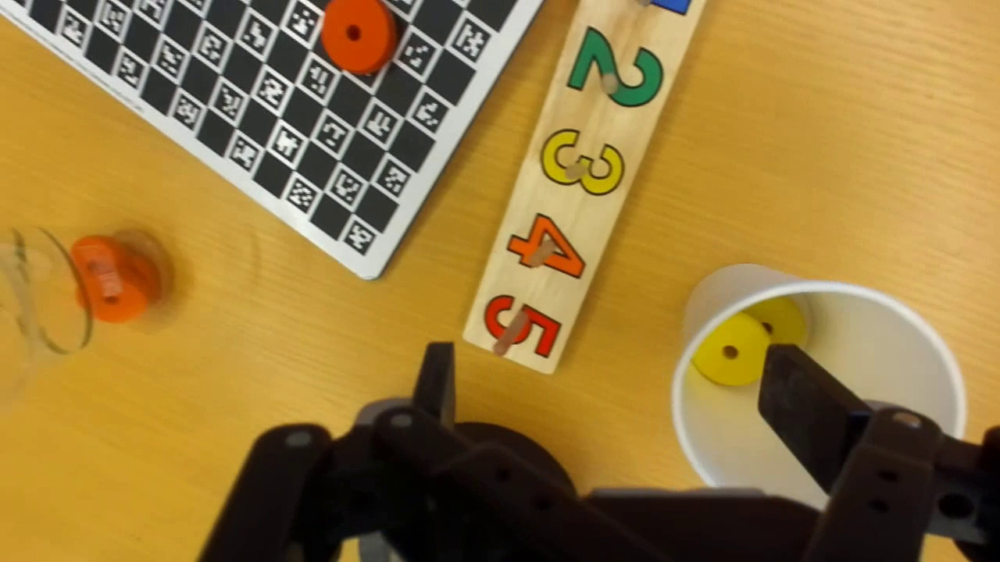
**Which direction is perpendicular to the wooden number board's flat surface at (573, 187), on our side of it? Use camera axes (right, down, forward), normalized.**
x=-0.20, y=0.23, z=-0.95

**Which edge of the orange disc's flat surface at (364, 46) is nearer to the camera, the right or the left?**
right

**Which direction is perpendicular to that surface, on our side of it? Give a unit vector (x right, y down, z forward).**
x=-0.24, y=0.26, z=-0.94

